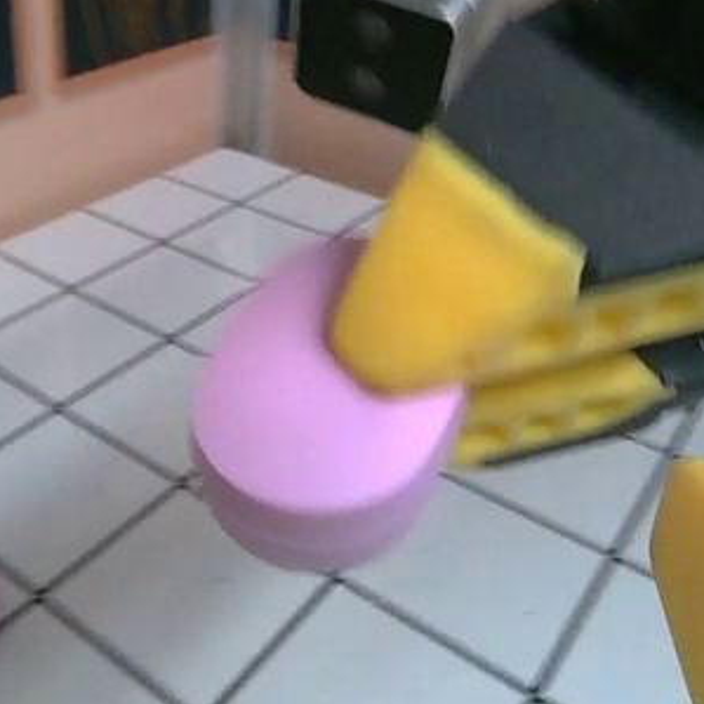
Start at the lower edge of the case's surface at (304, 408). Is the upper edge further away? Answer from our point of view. Yes
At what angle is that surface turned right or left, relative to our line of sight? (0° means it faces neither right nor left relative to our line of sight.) Left by 2°
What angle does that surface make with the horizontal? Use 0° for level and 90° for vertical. 16°
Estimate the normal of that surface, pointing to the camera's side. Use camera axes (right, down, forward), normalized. x=0.01, y=-0.66, z=-0.75
